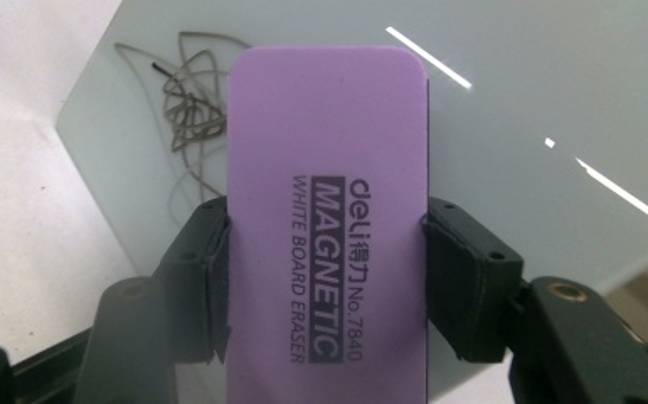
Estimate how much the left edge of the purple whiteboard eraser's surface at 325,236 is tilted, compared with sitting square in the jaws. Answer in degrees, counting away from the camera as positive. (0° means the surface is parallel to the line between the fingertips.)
4

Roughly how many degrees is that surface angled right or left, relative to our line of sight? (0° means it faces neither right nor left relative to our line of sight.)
2° right

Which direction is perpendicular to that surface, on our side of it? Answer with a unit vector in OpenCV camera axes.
x=0.03, y=-0.03, z=-1.00

